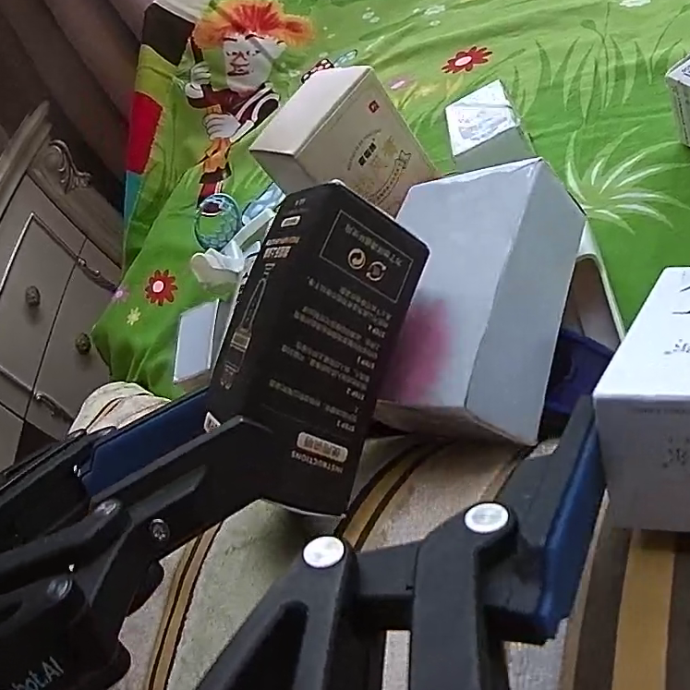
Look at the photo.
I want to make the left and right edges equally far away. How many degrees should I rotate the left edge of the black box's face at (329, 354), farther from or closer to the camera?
turn it farther from the camera by 26°

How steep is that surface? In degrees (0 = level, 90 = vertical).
78°

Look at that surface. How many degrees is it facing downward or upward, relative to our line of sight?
down by 8°

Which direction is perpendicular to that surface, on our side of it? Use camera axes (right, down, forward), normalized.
[0.46, 0.11, -0.88]

